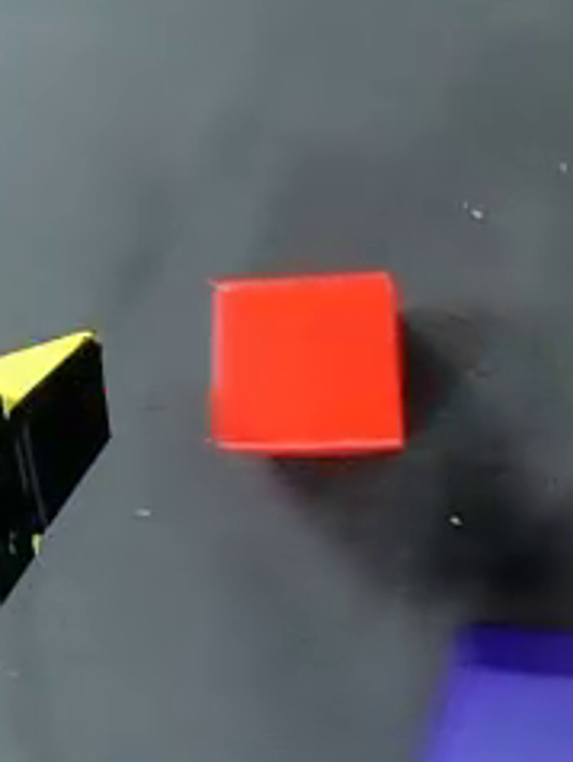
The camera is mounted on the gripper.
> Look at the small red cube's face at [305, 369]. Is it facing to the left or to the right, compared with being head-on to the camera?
Left
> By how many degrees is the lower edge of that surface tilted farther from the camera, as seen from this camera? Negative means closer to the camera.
-5
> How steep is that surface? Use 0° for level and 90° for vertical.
3 deg
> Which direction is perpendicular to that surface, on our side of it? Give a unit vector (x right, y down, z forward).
[-0.23, -0.07, -0.97]
